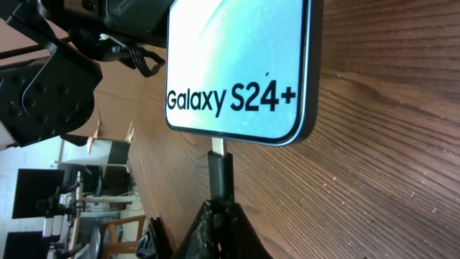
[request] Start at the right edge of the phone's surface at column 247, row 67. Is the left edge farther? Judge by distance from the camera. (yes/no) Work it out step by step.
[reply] Normal (right, down, forward): [-0.72, -0.01, -0.69]
Result: yes
